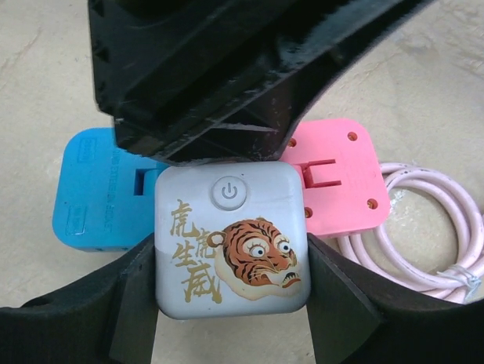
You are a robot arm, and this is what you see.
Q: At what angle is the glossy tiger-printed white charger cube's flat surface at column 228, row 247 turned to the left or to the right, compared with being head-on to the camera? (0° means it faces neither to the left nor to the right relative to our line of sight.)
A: to the right by 2 degrees
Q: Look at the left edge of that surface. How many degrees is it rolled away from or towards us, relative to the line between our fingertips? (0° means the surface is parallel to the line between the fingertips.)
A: towards us by 3 degrees
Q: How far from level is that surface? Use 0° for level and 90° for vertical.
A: 2 degrees
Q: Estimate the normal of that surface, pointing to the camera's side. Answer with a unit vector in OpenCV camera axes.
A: (0.07, -0.22, -0.97)
